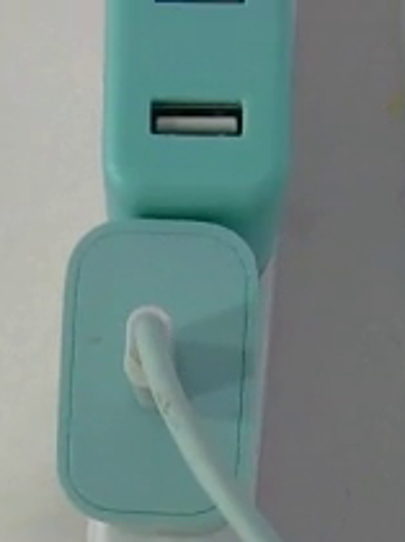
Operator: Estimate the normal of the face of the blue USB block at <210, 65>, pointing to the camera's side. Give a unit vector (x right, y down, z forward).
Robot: (-0.04, -0.22, -0.98)
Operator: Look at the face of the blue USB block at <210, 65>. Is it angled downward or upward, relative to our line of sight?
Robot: Upward
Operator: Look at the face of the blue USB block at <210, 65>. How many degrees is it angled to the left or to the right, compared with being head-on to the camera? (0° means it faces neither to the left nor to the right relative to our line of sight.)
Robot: 2° to the left
